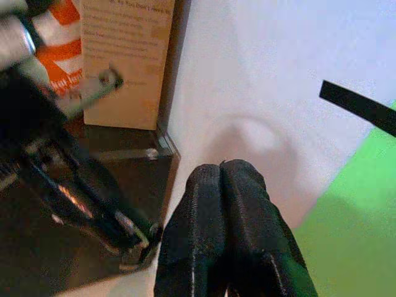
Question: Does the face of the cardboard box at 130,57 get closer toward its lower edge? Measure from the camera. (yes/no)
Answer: no

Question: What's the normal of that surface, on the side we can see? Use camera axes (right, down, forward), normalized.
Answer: x=0.17, y=0.55, z=-0.82

